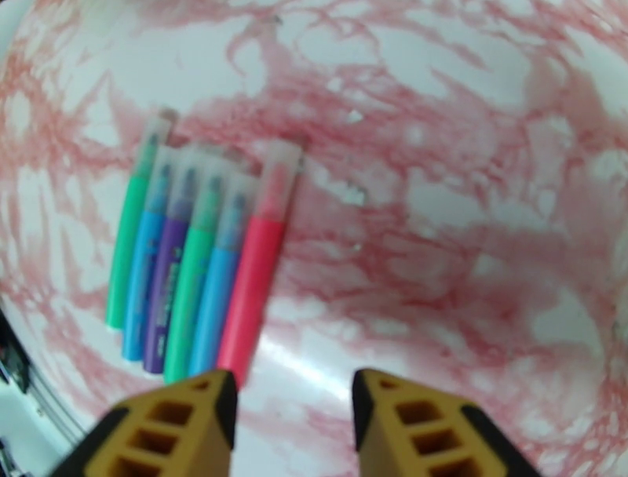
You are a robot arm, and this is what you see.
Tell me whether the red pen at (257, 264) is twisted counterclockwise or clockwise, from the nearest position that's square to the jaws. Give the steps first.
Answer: Ends: upper (287, 141); lower (230, 385)
Axis, lower to upper (right, down, forward): [0.23, -0.97, -0.01]
Fingers: [-0.05, -0.49, 0.87]
Result: clockwise
